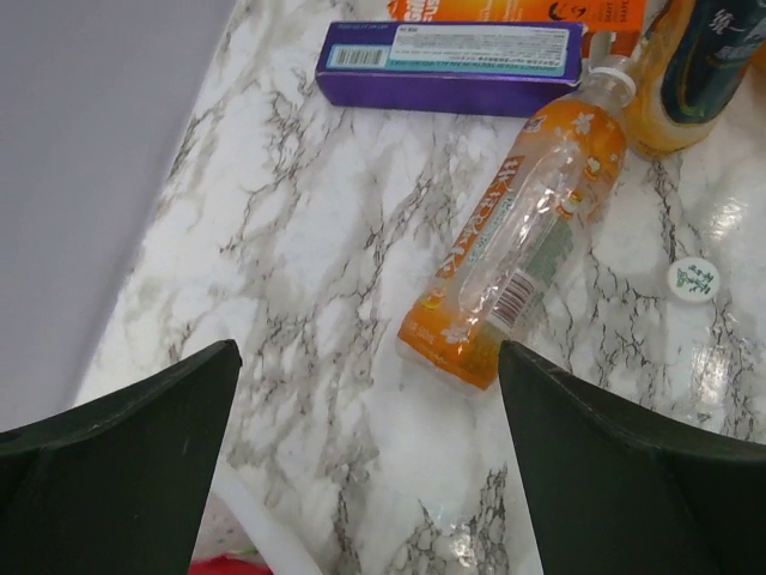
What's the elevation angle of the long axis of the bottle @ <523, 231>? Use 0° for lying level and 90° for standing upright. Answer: 4 degrees
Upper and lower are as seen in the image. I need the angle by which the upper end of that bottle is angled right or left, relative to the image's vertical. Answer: 31 degrees right
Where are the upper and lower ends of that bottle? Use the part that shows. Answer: <627, 58> and <436, 376>
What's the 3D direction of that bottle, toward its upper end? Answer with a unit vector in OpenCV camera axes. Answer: (0.52, -0.85, 0.04)
